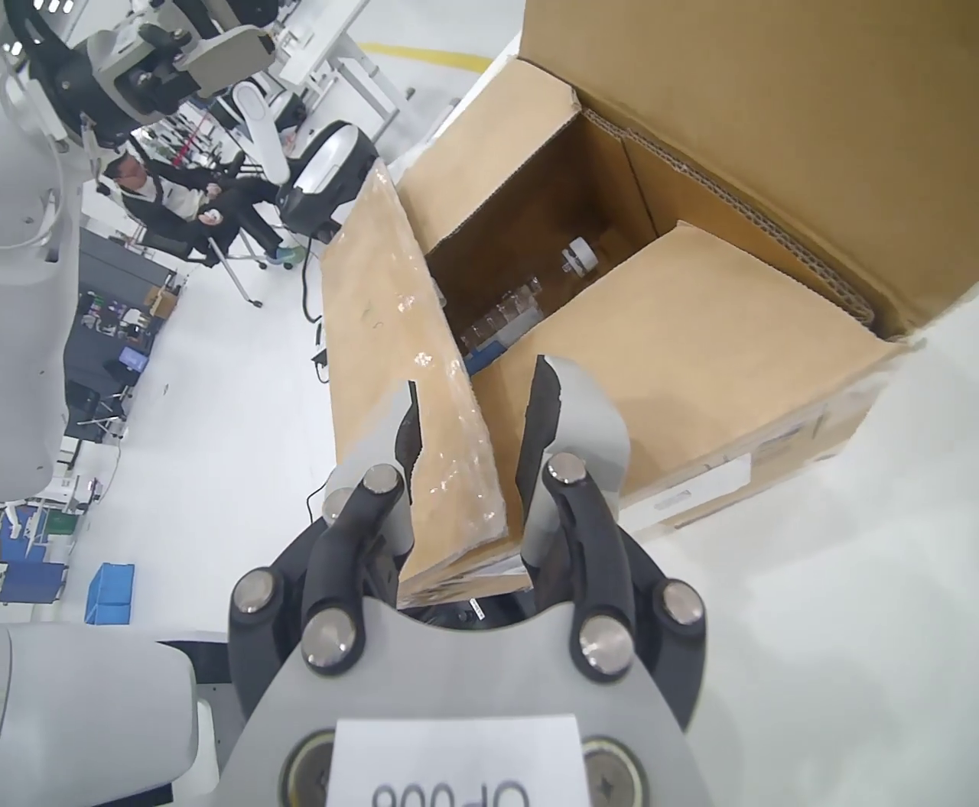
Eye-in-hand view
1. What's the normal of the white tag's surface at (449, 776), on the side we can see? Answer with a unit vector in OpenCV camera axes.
[0.03, -0.79, -0.61]
